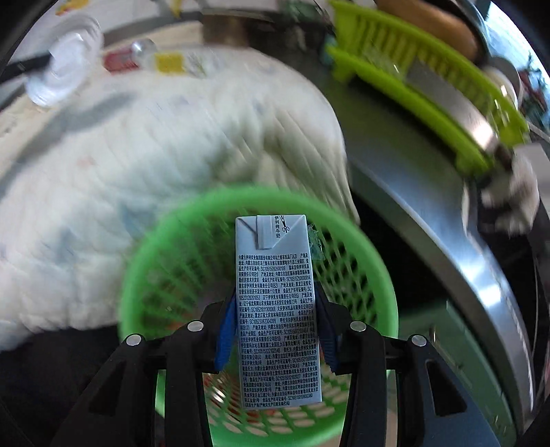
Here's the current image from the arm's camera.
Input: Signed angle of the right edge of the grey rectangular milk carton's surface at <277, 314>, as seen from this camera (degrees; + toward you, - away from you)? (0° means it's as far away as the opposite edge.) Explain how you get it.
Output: Normal (right, down, forward): (0.06, -0.41, -0.91)
Result: -4
